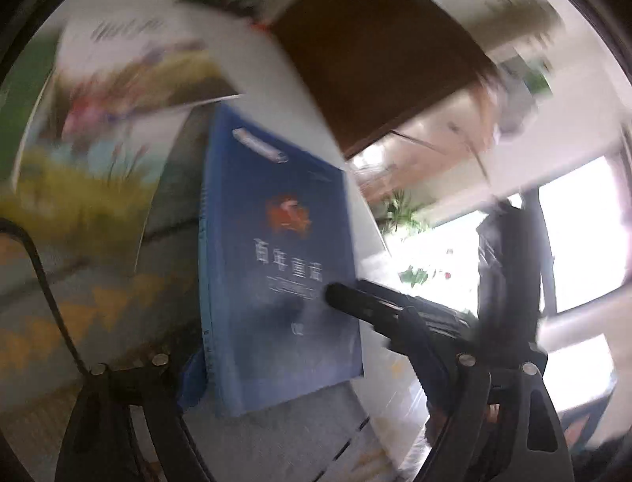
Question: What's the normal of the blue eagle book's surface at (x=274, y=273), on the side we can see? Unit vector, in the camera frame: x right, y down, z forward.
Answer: (0.70, -0.31, -0.64)

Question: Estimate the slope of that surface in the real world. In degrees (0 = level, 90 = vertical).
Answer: 3°

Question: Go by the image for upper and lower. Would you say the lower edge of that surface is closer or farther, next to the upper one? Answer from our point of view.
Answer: Closer

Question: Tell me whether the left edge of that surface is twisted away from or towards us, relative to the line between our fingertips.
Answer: Towards

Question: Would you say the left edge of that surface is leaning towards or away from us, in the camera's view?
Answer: Towards

